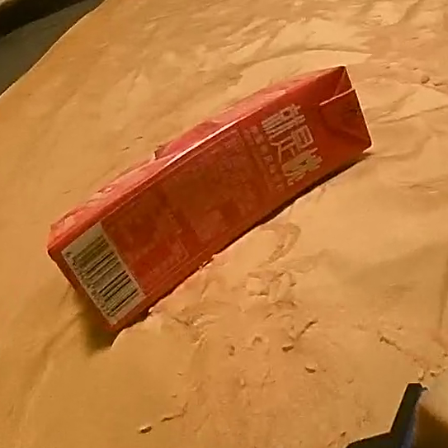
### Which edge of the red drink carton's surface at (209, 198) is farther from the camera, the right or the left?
the right edge

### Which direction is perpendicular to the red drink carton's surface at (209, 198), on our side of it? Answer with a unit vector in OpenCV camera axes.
[0.25, 0.12, -0.96]

